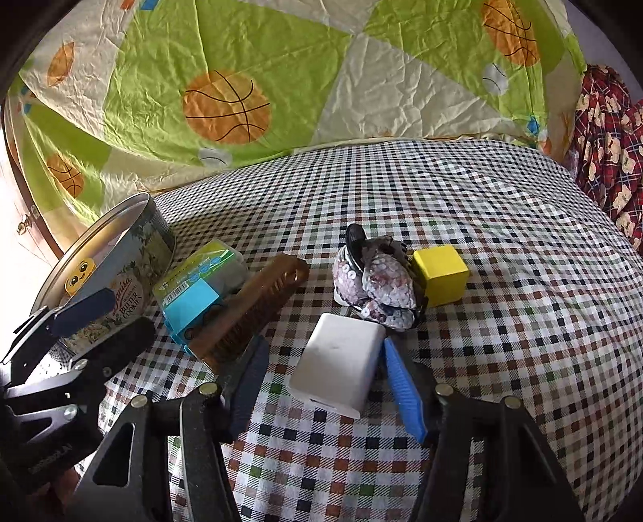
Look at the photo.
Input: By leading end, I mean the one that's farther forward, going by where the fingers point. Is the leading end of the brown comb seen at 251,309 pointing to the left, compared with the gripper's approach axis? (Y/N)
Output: N
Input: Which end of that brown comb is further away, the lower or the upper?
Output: The upper end
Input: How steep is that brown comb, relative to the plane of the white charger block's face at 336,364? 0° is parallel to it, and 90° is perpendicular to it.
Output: 0°
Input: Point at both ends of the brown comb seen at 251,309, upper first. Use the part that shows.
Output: 300,257 and 203,363
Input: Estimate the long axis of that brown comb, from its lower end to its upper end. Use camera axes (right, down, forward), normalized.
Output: (0.55, -0.62, 0.55)
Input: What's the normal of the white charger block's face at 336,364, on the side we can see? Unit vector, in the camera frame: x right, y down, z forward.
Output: (-0.18, -0.74, -0.65)
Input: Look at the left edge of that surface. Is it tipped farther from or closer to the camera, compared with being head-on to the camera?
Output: Farther from the camera
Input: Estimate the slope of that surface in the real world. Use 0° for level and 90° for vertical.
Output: 0°
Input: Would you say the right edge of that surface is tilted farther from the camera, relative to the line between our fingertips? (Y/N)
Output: N
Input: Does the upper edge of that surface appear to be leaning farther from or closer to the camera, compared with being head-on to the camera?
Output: Farther from the camera
